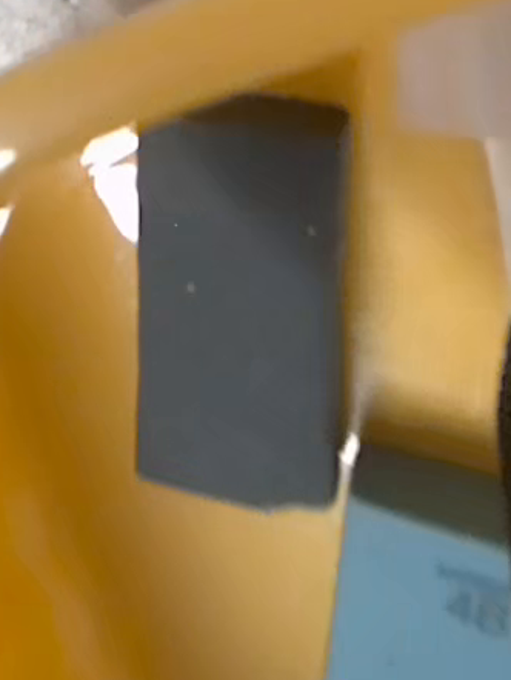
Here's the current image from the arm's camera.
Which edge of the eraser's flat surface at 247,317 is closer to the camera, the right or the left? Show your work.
Normal (right, down, forward): (-0.19, 0.56, -0.81)
Result: Right.
